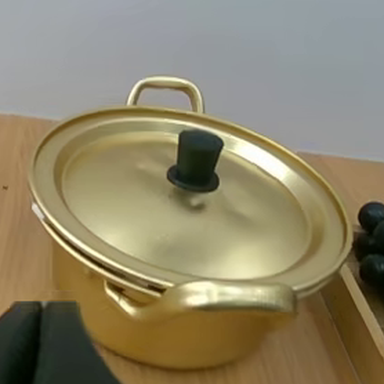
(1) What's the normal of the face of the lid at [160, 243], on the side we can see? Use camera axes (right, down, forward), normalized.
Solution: x=0.22, y=-0.83, z=-0.52
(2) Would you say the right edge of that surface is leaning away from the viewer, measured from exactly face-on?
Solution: yes
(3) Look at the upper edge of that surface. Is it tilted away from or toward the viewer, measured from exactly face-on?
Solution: away
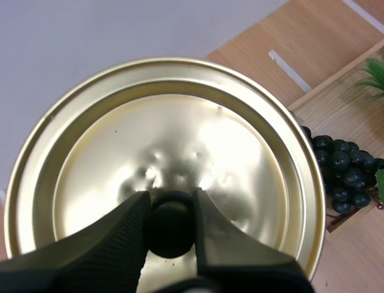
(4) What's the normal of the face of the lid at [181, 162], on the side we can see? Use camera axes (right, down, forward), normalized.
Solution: x=0.03, y=-0.09, z=-1.00
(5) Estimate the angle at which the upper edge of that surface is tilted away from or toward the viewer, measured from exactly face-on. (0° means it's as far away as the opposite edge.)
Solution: 1° away
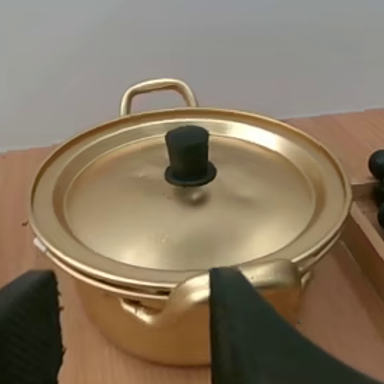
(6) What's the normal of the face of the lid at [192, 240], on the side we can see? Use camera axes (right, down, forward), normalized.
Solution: x=-0.03, y=-0.83, z=-0.55
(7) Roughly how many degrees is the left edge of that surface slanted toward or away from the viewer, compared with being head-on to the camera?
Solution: 3° away
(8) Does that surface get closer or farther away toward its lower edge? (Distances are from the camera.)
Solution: closer
